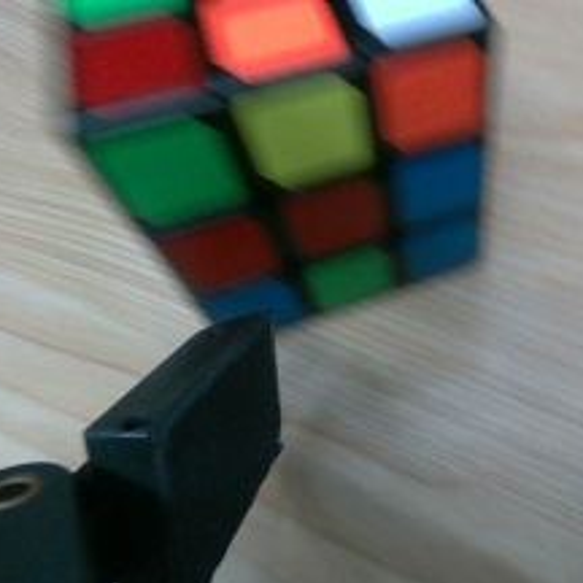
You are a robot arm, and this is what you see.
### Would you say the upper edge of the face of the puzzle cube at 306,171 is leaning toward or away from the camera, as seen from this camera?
toward the camera

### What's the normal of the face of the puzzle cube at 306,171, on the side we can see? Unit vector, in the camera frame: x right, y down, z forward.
x=0.24, y=0.78, z=-0.58

